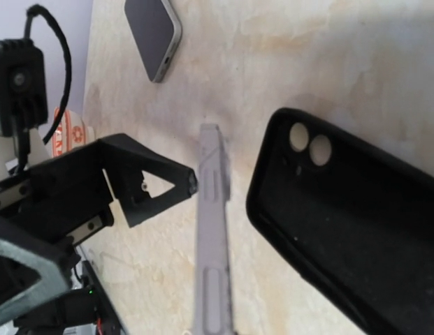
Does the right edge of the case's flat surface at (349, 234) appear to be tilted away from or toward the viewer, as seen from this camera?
toward the viewer
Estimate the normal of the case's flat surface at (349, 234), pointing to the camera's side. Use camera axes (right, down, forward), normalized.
x=-0.83, y=0.02, z=-0.55
